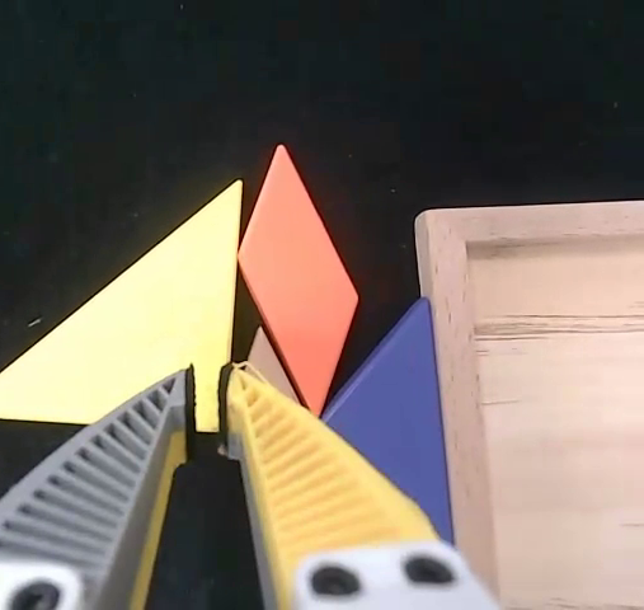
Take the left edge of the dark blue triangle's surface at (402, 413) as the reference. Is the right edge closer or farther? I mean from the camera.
Farther

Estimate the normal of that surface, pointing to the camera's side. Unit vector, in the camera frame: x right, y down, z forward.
x=0.21, y=-0.14, z=-0.97

